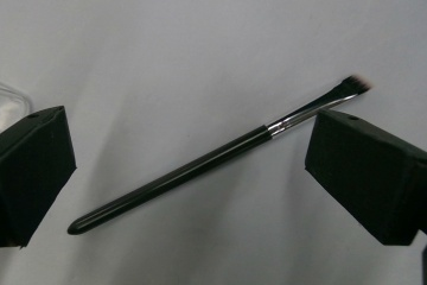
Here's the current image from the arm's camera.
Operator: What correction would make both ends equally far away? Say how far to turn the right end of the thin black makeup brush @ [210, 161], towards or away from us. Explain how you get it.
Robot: Ends: right [367, 82]; left [67, 231]
Axis, left to right (right, down, forward): (0.89, -0.45, 0.09)
Result: Turn it towards us by 4 degrees.
